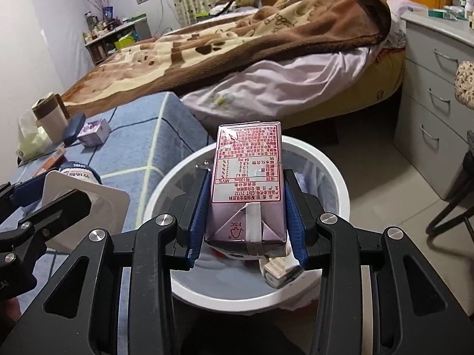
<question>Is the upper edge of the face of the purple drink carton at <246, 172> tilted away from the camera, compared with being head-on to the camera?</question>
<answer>Yes.</answer>
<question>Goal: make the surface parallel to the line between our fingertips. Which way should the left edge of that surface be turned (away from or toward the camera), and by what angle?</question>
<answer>Turn it 8 deg toward the camera.</answer>
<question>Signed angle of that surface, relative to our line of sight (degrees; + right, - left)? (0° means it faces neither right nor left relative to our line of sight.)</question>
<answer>-7</answer>
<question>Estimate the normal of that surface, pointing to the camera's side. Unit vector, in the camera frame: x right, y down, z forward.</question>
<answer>(-0.15, -0.47, -0.87)</answer>
